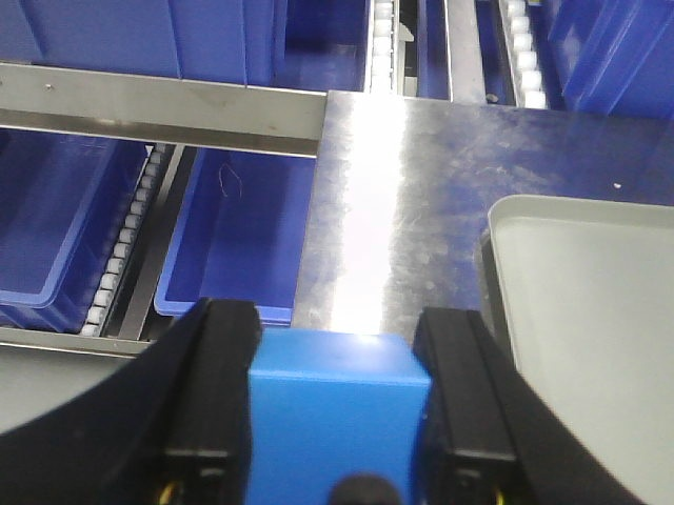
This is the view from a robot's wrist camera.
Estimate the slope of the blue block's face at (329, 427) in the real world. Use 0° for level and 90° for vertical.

51 degrees

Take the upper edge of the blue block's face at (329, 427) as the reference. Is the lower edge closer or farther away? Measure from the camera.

Farther away

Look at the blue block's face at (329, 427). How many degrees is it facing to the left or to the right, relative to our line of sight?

7 degrees right

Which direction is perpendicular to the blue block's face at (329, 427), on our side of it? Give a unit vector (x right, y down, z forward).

x=0.12, y=0.20, z=-0.97

